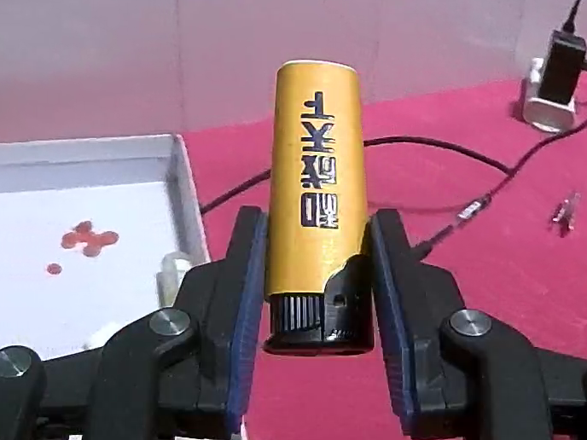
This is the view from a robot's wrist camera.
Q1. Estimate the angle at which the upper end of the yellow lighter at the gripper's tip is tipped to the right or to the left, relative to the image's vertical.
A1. 1° left.

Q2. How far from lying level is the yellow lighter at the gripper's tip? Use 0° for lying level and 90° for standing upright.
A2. 23°.

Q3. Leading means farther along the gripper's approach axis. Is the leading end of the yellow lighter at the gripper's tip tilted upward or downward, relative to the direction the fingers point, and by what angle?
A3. 38° up.

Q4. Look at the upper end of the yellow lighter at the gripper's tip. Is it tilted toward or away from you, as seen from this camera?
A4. Away.

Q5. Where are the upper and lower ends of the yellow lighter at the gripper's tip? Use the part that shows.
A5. (314, 60) and (320, 354)

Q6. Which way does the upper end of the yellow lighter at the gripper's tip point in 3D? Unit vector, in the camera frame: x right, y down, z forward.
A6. x=0.01, y=-0.91, z=0.41

